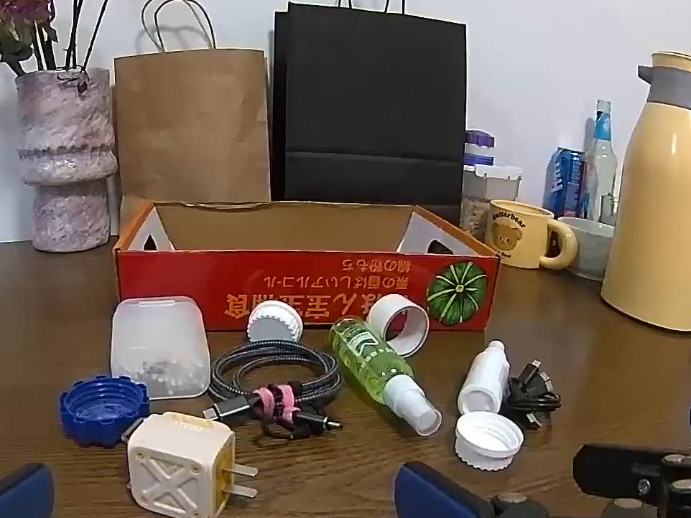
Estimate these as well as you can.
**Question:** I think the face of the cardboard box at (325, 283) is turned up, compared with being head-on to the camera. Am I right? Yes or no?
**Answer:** No

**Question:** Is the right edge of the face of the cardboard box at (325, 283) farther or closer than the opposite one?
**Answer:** Farther

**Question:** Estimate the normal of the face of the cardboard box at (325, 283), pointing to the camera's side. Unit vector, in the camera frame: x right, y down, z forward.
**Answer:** (0.22, 0.32, -0.92)

